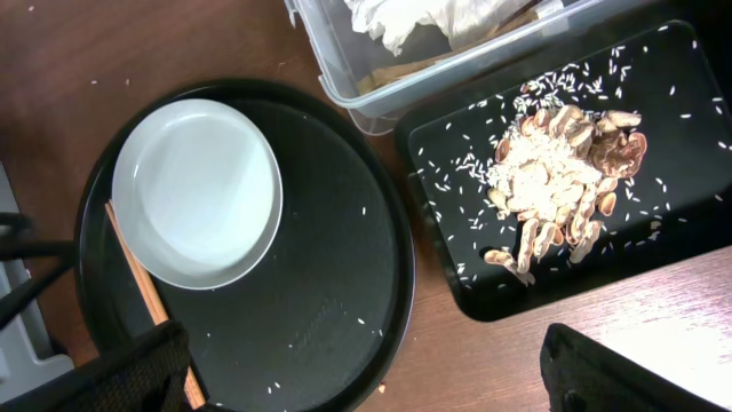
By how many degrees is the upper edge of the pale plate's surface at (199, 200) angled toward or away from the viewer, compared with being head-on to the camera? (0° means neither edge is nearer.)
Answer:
Toward by 2 degrees.
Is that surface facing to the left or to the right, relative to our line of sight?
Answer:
Left.
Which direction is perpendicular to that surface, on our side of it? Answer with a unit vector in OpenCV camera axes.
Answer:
[-0.18, 0.04, -0.98]
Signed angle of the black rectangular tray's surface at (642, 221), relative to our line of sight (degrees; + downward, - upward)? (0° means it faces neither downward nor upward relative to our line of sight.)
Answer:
3
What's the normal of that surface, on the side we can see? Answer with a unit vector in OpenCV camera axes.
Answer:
[-0.17, 0.02, -0.99]
